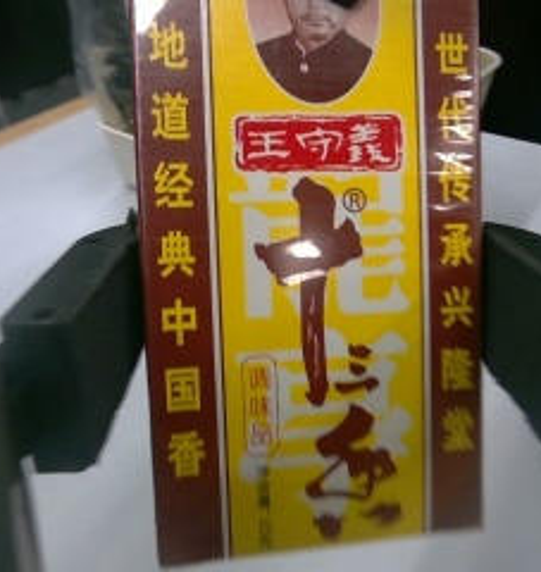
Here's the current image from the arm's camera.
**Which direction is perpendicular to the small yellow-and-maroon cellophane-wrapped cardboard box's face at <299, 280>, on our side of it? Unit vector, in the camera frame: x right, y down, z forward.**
x=0.09, y=0.01, z=-1.00

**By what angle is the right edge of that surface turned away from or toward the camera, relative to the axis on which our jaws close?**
away from the camera by 6°

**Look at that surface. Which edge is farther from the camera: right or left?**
the right edge

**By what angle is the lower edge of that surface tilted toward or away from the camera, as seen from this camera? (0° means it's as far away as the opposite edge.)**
0°

